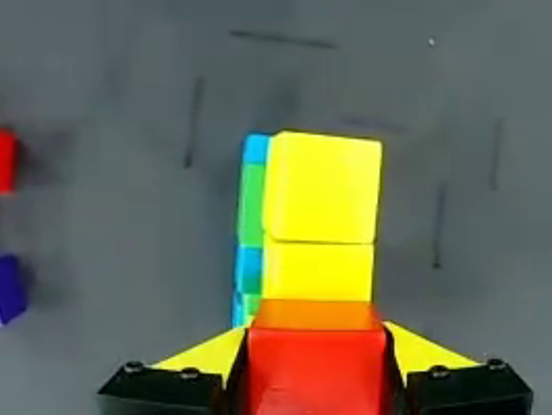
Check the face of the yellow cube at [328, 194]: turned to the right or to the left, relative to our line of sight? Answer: Right
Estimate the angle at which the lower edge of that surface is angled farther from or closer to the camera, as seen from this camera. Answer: Farther by 5°
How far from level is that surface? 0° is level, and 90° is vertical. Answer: 3°
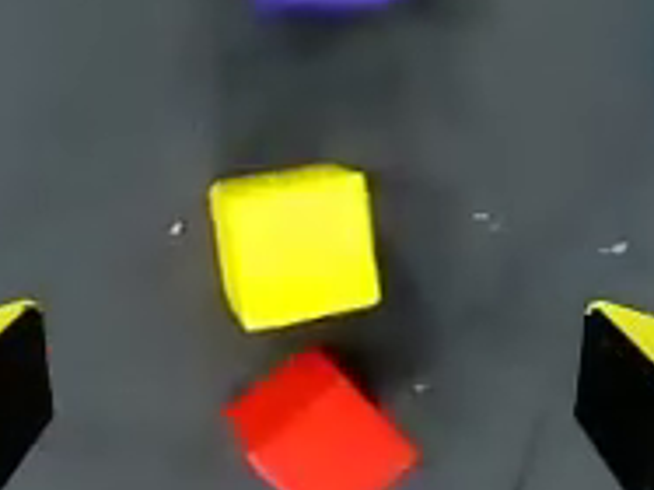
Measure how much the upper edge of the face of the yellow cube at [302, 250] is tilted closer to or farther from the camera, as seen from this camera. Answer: Closer by 11°
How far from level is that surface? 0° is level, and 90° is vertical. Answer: 1°
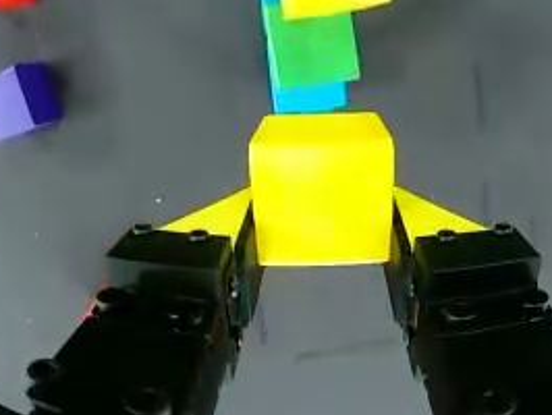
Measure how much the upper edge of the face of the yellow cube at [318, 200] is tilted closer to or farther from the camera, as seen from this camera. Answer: Closer by 23°
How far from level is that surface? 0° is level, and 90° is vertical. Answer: 5°
